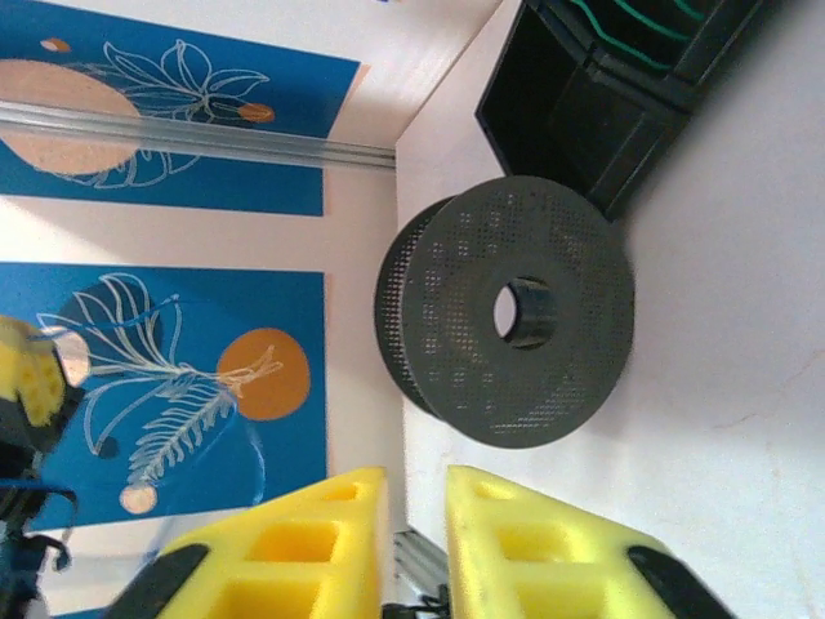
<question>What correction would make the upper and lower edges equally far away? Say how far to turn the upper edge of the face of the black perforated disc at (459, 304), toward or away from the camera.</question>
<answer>turn it 3 degrees away from the camera</answer>
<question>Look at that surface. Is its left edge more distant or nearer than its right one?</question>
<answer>nearer</answer>
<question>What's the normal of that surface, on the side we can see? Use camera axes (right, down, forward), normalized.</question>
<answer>[0.36, 0.05, -0.93]</answer>
